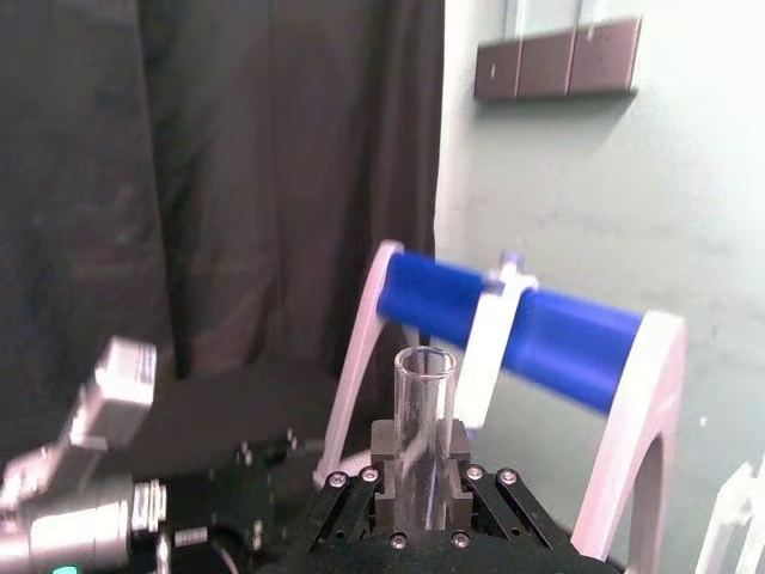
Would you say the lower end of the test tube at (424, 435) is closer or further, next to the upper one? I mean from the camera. further
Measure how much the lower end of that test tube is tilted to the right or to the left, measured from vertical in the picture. 2 deg left
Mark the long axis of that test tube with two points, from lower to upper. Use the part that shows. (420, 533) and (427, 347)
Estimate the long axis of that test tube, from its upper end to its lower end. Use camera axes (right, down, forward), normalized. [-0.02, 0.99, 0.14]
